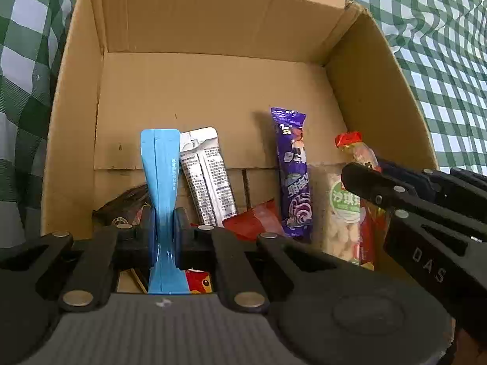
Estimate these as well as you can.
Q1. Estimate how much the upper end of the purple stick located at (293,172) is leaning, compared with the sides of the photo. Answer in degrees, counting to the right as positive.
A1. -5

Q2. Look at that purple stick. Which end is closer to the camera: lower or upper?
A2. Lower

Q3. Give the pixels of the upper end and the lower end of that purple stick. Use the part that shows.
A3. (284,105) and (297,240)

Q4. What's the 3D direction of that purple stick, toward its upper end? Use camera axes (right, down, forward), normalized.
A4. (-0.06, -0.99, 0.15)

